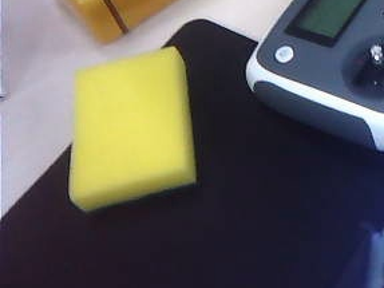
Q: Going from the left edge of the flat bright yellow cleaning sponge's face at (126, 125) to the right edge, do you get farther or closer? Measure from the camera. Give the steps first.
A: Normal (right, down, forward): x=-0.25, y=-0.43, z=-0.87
Result: closer
